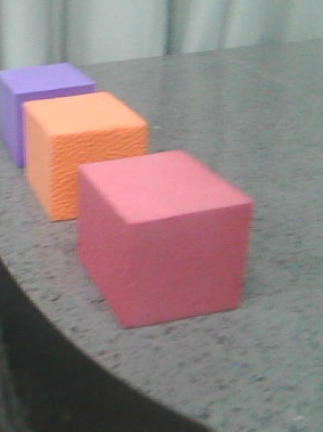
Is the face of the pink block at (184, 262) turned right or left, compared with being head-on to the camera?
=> right
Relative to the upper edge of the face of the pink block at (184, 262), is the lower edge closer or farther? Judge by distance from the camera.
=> farther
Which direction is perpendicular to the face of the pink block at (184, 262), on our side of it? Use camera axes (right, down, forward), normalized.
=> [0.46, 0.49, -0.74]
